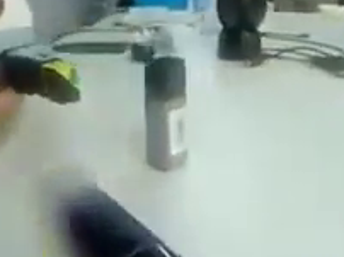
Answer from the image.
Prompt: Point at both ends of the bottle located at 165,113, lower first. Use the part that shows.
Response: 167,171 and 163,55

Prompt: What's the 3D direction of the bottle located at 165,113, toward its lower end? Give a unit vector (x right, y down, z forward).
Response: (0.03, 0.94, 0.35)

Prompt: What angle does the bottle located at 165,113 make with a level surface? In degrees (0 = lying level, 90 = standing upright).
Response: 88°

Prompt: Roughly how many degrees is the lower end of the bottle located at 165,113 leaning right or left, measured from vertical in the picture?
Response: 2° right

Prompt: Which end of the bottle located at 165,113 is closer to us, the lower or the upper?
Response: upper

